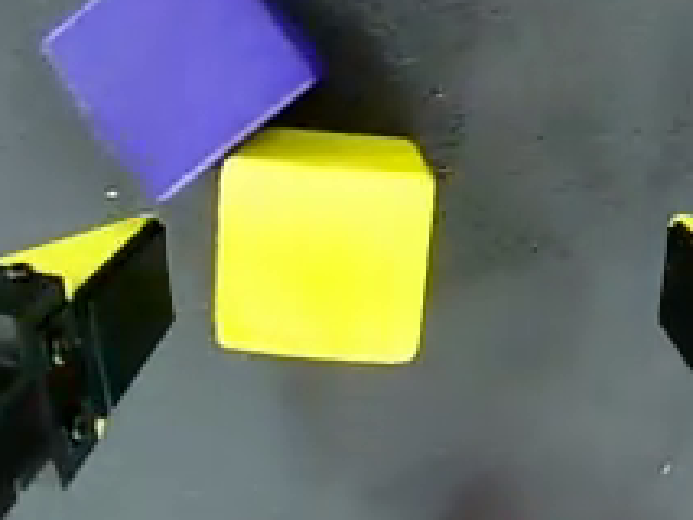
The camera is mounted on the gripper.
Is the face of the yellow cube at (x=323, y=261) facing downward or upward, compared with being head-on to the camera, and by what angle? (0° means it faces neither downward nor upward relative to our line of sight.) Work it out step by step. Normal (right, down, forward): (-0.03, 0.33, -0.94)
Result: downward by 20 deg
